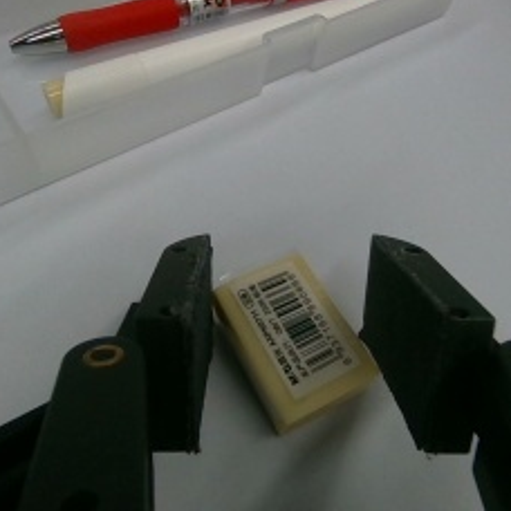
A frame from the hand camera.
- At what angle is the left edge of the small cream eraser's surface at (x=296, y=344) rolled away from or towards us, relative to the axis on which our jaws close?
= 6° towards us
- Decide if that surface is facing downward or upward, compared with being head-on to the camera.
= upward
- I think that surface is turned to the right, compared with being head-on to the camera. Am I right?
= yep
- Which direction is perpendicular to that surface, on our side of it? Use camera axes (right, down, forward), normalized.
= x=0.11, y=-0.52, z=-0.84
